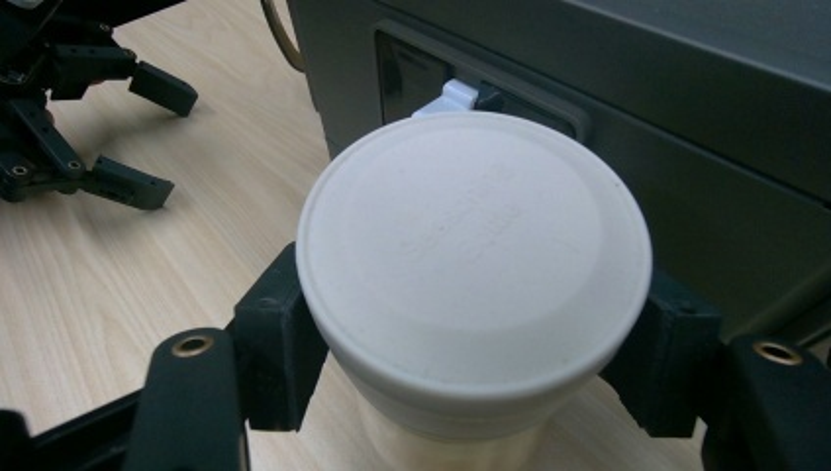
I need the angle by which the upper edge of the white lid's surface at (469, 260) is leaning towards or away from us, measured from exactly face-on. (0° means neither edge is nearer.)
Away by 32 deg
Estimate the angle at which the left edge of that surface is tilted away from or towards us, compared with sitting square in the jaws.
0 deg
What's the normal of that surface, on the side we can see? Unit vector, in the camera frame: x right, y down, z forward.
(0.01, -0.57, -0.82)
